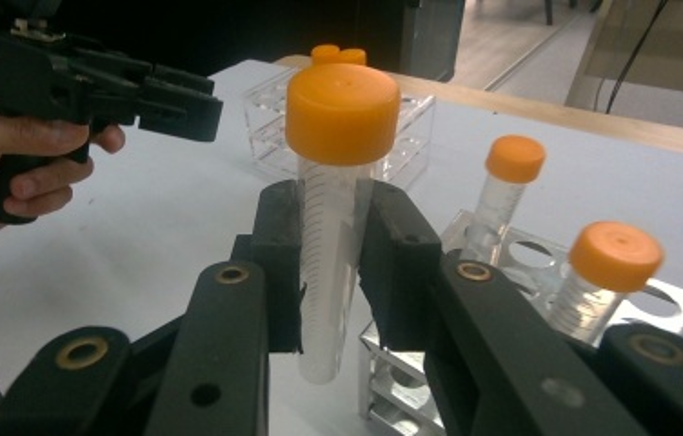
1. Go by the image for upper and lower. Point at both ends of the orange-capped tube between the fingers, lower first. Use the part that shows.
<318, 383> and <343, 64>
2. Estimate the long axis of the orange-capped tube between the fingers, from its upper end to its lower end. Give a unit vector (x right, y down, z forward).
x=-0.07, y=0.71, z=0.70
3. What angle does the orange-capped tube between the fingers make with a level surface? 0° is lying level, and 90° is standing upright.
84 degrees.
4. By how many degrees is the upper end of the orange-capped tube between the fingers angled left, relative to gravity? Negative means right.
-4
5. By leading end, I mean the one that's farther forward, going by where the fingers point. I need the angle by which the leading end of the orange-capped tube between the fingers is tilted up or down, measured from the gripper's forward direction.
Down by 63 degrees.
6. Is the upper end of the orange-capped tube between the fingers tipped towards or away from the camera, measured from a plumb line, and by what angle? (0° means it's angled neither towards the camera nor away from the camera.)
Towards by 4 degrees.
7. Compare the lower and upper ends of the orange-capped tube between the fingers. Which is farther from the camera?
Lower.
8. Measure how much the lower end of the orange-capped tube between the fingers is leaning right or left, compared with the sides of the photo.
Left by 4 degrees.
